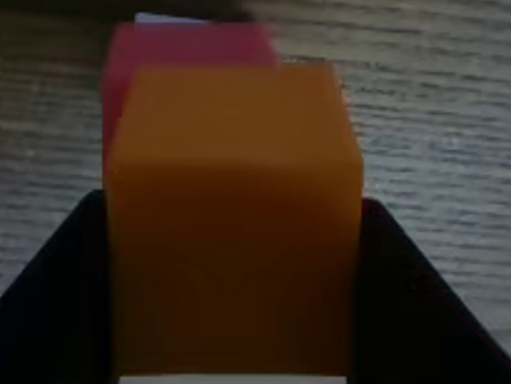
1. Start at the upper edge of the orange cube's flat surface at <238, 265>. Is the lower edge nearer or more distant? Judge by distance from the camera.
more distant
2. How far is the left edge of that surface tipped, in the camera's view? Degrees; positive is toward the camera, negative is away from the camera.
1
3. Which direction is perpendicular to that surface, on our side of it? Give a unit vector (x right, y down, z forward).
(0.04, 0.35, -0.93)
